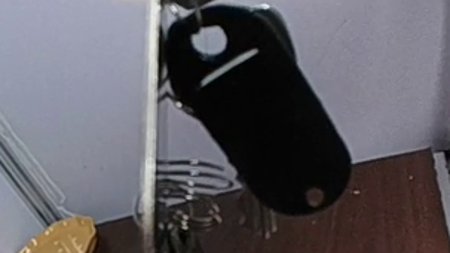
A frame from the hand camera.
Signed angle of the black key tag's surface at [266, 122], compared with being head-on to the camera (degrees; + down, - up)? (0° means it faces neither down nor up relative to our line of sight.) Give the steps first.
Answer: Normal (right, down, forward): [0.00, 0.30, -0.96]
Result: 17
